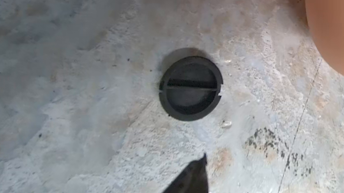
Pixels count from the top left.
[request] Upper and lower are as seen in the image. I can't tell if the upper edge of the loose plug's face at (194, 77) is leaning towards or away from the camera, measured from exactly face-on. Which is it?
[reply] Towards the camera
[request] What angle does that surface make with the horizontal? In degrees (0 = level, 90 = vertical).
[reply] 2°
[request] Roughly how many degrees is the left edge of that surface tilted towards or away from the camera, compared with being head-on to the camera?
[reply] 8° towards the camera
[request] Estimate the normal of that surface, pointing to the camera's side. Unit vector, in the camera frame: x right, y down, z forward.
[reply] (0.07, 0.19, -0.98)
